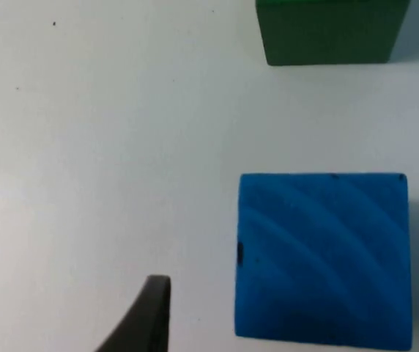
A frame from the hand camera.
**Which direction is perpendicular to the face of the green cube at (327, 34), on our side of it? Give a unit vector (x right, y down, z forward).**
x=-0.10, y=0.98, z=-0.19

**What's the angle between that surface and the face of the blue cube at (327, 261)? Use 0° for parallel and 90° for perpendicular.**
89°

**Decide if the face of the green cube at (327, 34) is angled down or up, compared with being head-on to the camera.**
down

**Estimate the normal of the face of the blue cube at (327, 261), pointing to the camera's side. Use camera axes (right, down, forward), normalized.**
x=-0.24, y=-0.22, z=-0.95

